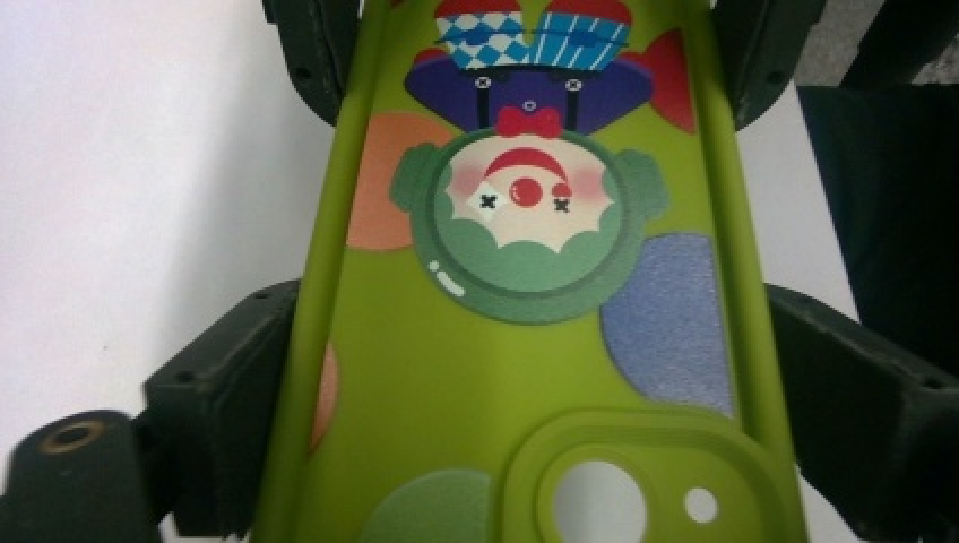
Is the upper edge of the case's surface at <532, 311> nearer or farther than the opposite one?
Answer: farther
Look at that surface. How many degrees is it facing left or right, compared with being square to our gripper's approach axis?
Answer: left by 2°
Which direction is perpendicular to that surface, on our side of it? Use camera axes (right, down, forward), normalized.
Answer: (-0.03, -0.37, -0.93)
